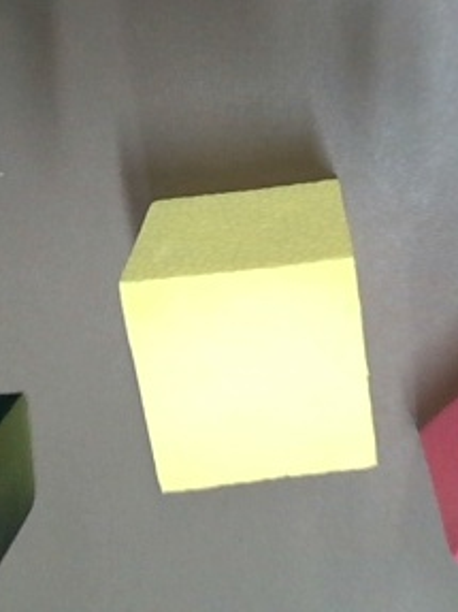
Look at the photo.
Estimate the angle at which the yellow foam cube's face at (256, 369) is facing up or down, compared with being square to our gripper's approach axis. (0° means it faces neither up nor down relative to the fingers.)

8° down.

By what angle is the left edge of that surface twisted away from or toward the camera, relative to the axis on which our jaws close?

3° toward the camera.

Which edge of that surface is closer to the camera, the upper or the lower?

The upper edge.

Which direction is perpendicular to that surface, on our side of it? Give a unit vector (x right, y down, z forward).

x=-0.04, y=0.47, z=-0.88

